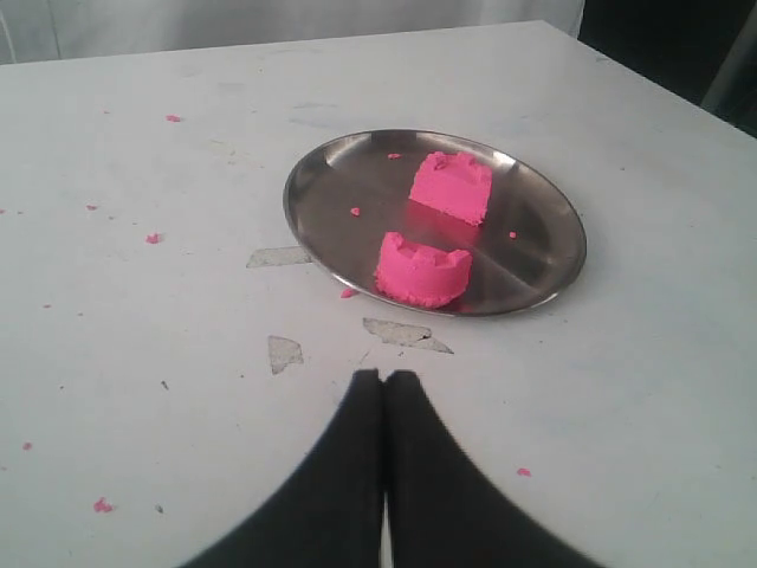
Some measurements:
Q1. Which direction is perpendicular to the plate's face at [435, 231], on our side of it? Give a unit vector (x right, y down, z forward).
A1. (0.11, -0.71, -0.69)

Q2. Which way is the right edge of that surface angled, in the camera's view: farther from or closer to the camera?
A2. farther

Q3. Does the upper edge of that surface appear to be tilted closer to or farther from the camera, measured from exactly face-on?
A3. farther

